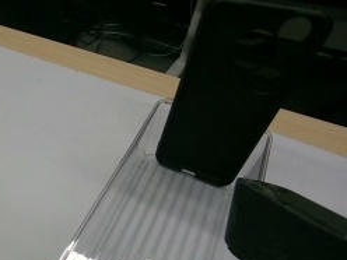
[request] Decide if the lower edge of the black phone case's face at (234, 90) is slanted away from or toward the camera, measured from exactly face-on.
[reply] away
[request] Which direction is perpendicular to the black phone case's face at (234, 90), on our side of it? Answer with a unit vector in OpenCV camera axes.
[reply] [-0.18, 0.53, -0.83]
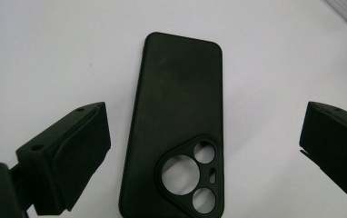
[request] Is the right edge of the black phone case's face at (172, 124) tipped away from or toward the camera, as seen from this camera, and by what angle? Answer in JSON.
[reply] {"direction": "away", "degrees": 6}
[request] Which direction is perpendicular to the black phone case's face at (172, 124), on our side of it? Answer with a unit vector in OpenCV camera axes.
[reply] [0.11, -0.35, -0.93]
